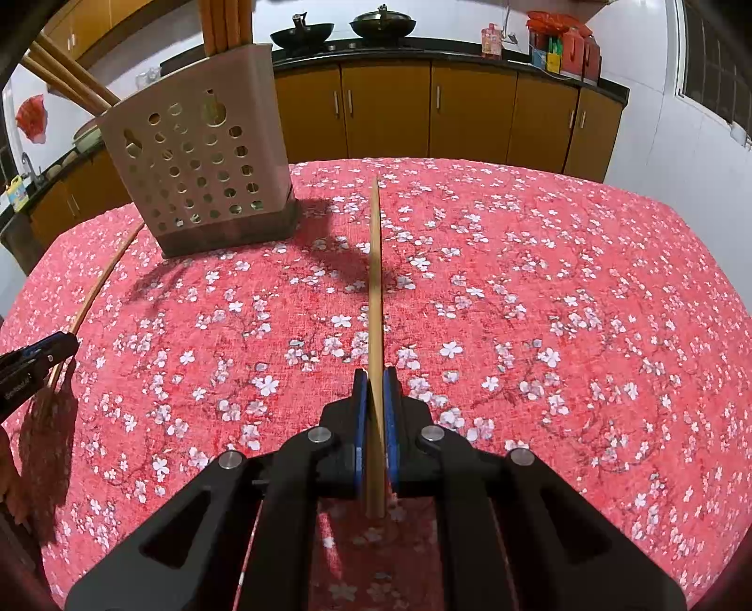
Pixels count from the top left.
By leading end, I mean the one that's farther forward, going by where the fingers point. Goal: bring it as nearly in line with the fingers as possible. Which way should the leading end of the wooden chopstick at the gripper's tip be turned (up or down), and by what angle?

turn it down by 35°

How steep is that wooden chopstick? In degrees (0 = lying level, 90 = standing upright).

1°

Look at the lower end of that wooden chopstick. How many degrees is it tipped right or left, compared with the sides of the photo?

0°

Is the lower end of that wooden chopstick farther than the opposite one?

no

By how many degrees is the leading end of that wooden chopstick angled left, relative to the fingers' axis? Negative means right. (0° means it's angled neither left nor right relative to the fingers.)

0

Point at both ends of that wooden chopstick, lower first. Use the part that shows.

(377, 517) and (375, 176)

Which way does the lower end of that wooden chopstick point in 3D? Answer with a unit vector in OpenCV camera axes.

[0.01, 0.77, -0.64]

